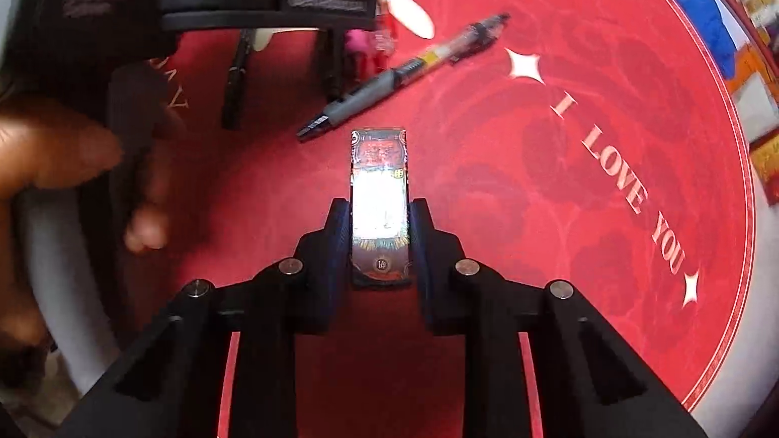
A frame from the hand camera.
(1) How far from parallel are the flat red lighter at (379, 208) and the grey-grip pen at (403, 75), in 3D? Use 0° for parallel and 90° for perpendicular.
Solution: 55°
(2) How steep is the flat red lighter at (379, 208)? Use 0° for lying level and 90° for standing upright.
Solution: 3°
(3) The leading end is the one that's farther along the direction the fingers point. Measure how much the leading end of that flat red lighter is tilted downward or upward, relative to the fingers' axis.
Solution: Up by 48°
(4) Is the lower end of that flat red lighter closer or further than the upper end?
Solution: Closer
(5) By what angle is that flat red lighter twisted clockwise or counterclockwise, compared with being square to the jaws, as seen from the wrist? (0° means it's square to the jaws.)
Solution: 0°
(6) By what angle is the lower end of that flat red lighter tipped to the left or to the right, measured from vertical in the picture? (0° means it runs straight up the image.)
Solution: 0°
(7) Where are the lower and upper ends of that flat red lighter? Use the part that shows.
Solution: (379, 286) and (379, 128)
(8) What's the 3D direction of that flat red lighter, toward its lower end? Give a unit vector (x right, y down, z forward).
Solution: [0.01, 0.98, -0.18]
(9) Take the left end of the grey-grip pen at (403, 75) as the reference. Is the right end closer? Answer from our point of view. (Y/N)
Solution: N
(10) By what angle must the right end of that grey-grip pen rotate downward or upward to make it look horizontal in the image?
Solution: Turn it down by 29°
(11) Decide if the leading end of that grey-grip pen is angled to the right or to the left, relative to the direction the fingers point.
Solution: Right
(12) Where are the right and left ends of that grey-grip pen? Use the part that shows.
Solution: (511, 18) and (297, 136)
